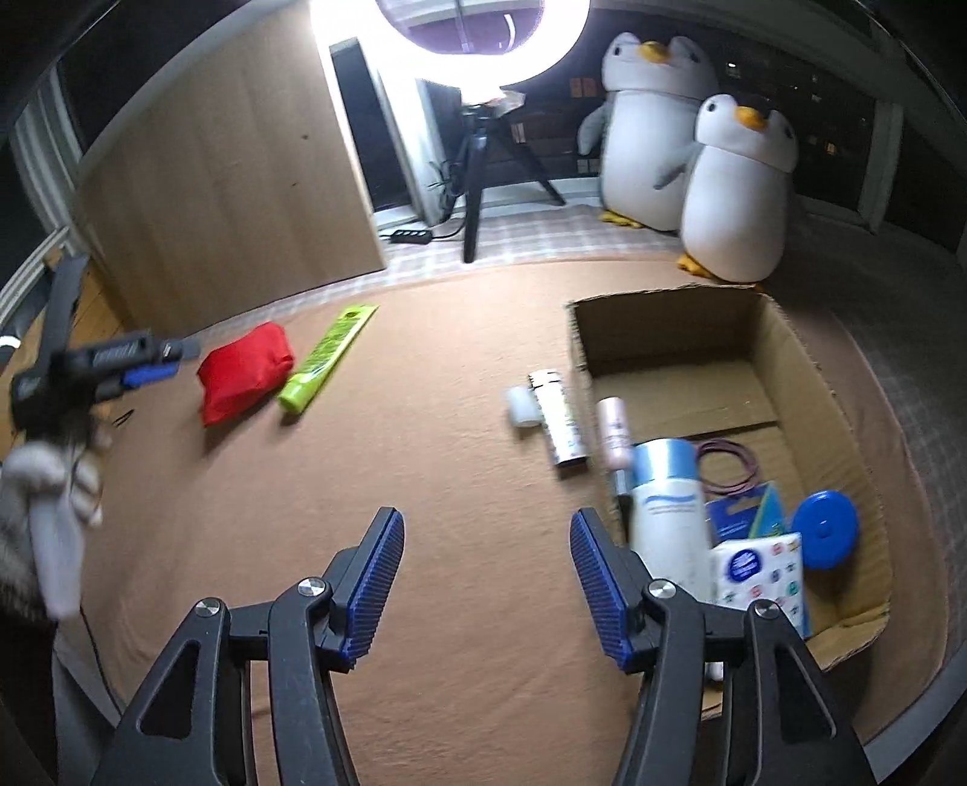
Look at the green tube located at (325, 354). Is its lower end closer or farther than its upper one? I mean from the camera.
closer
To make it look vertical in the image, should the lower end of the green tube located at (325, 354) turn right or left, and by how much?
turn it 37 degrees right
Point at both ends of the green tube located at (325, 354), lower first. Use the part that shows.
(285, 411) and (368, 299)
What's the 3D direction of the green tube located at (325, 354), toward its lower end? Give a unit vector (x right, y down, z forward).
[-0.26, 0.72, -0.64]
